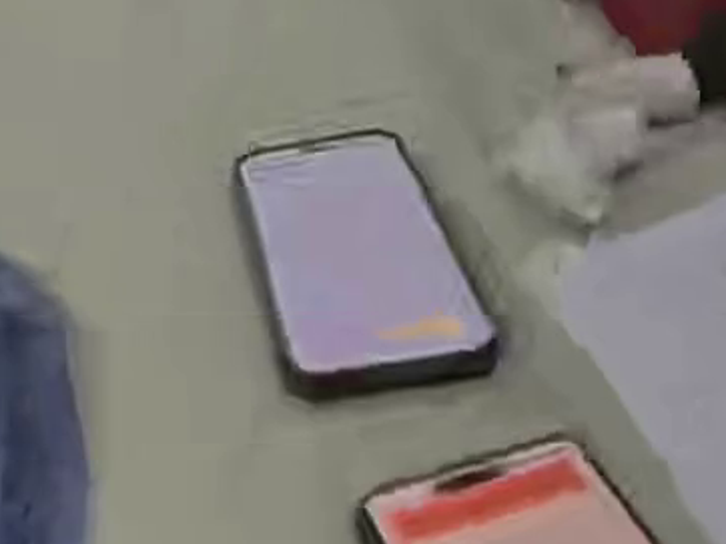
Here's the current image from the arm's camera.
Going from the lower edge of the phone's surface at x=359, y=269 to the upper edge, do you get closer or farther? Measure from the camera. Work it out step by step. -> Normal (right, down, forward): [-0.03, -0.83, -0.56]
Result: Farther
